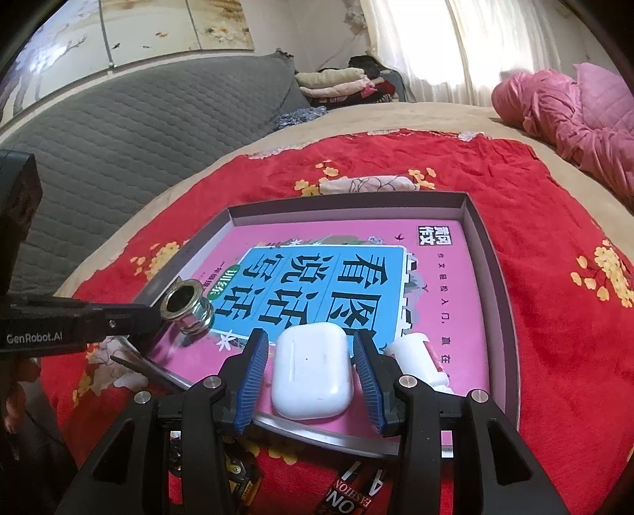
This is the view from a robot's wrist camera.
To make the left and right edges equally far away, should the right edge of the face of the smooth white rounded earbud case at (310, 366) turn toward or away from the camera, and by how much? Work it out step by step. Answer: Normal (right, down, forward): [-0.19, -0.80, -0.57]
Result: Turn it away from the camera by 14 degrees.
